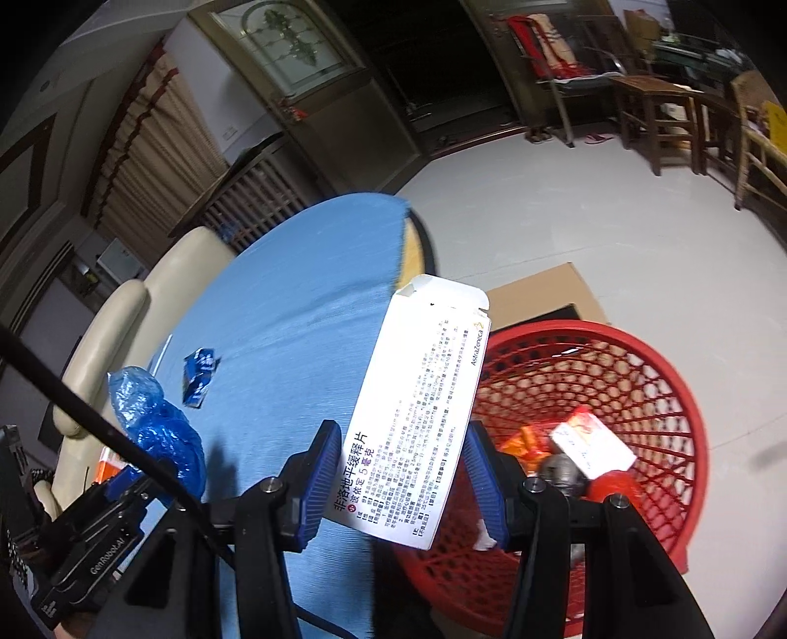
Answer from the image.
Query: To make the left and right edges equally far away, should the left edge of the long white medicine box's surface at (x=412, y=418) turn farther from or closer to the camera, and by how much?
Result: 0 degrees.
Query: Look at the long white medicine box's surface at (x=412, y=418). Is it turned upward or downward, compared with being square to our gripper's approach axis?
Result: Up.
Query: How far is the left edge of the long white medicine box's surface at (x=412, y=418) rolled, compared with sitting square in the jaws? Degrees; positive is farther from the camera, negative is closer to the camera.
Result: 3
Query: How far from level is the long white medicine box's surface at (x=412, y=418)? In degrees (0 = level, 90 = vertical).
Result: 33 degrees.
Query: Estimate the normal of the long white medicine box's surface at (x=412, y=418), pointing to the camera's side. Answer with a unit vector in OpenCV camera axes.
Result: x=-0.06, y=-0.37, z=-0.93
